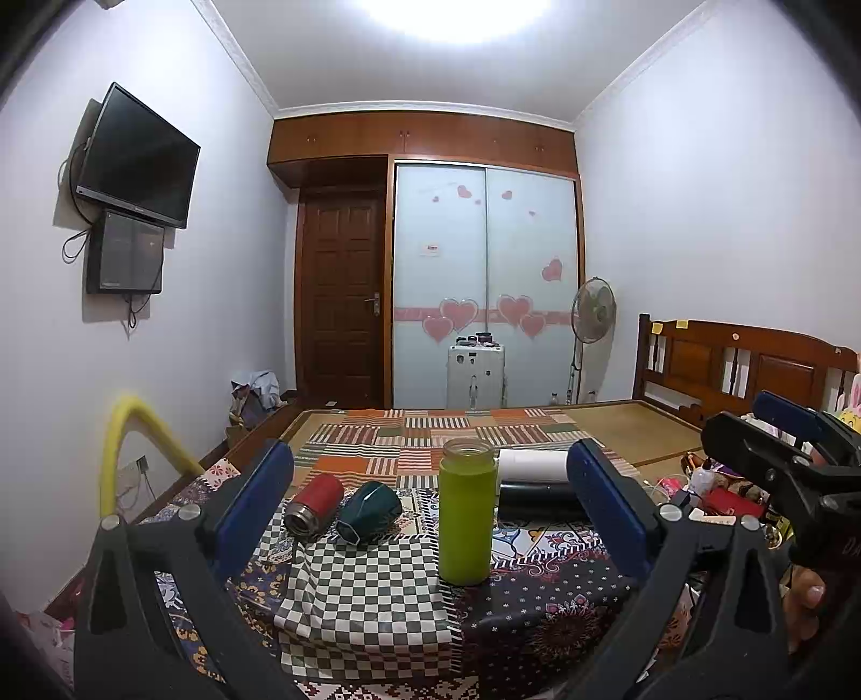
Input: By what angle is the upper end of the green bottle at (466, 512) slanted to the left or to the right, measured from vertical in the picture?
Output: 0°
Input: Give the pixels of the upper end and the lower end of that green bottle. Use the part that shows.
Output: (466, 439) and (465, 585)
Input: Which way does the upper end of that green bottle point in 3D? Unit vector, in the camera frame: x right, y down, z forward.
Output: (-0.03, -1.00, -0.03)
